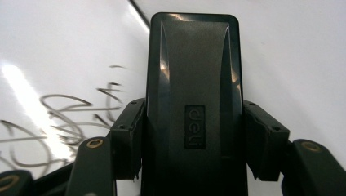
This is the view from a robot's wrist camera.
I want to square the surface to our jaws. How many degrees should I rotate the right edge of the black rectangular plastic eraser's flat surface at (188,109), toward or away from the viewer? turn it 1° toward the viewer
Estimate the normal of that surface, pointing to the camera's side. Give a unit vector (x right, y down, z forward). (0.03, -0.17, -0.98)
